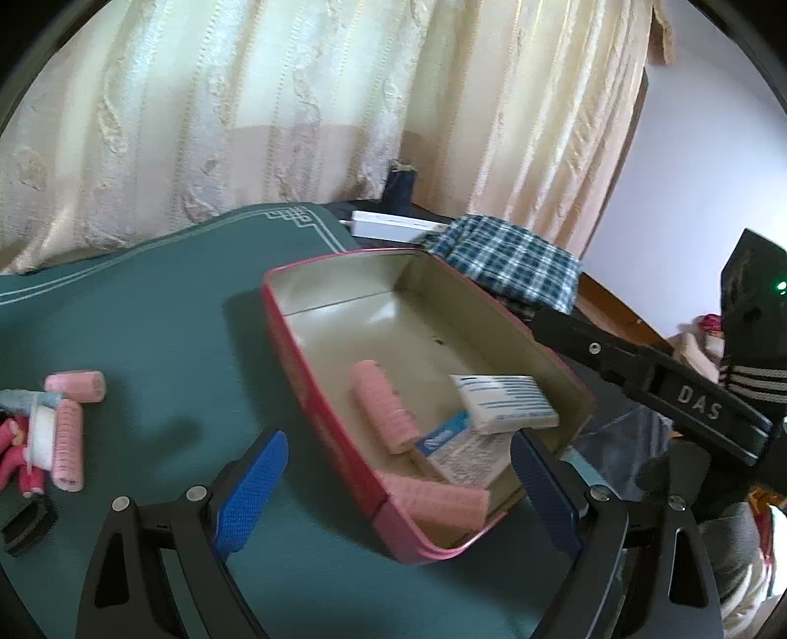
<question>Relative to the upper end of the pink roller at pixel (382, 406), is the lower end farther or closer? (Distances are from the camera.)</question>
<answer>closer</answer>
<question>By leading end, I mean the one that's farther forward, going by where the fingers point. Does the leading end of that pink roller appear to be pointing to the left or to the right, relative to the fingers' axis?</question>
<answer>to the left</answer>
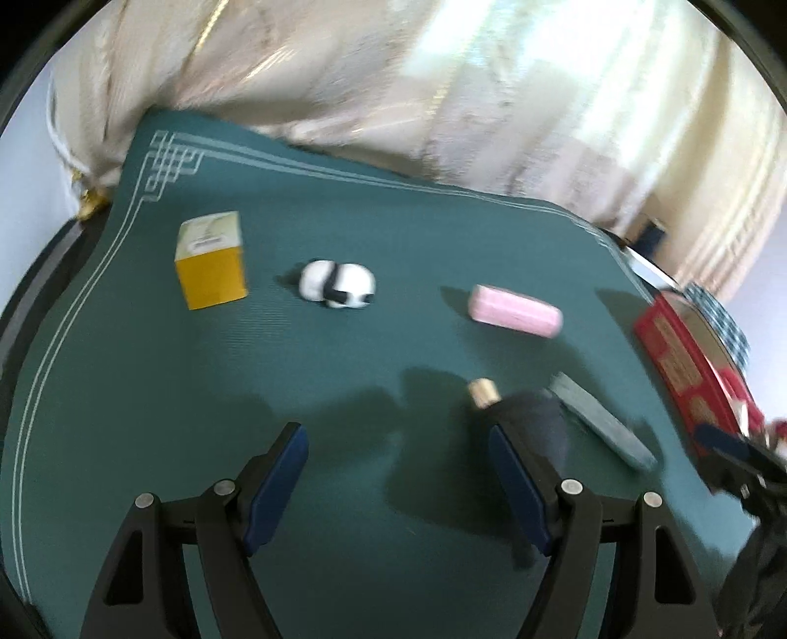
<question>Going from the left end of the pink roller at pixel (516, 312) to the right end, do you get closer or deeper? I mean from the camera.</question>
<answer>deeper</answer>
